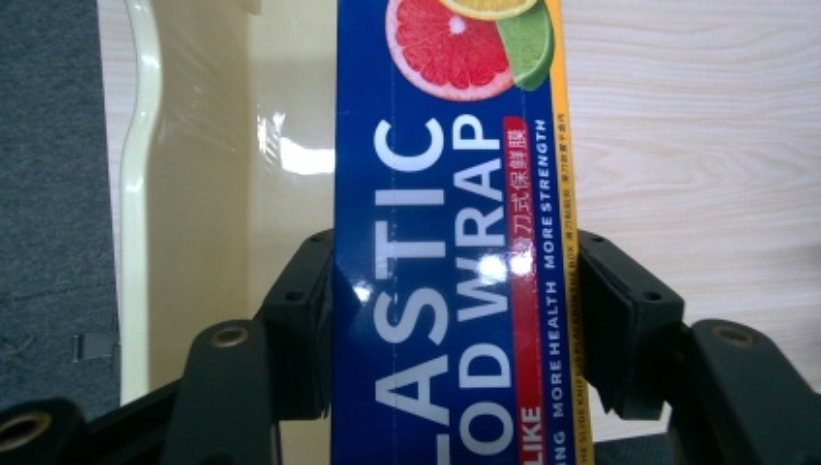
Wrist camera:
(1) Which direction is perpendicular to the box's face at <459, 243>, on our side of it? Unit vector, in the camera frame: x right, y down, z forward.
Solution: (0.05, -0.15, -0.99)
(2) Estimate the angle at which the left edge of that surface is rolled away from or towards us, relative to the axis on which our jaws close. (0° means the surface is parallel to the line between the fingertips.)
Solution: 3° towards.
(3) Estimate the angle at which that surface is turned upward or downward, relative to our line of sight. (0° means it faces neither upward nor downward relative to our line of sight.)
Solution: 7° up.
